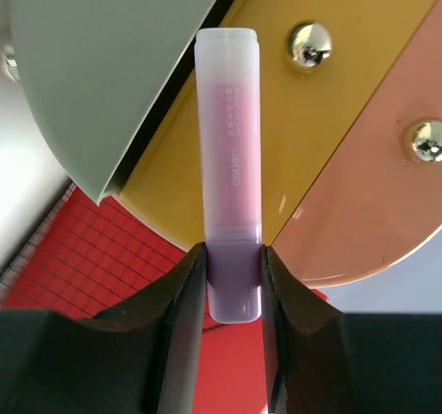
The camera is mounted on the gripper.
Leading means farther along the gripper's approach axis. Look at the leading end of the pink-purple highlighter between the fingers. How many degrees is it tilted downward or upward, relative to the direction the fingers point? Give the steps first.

Ends: upper (226, 28); lower (236, 323)
Axis, lower to upper (right, down, forward): (-0.04, -0.98, -0.20)
Fingers: (0.06, -0.77, 0.64)
Result: upward by 52 degrees

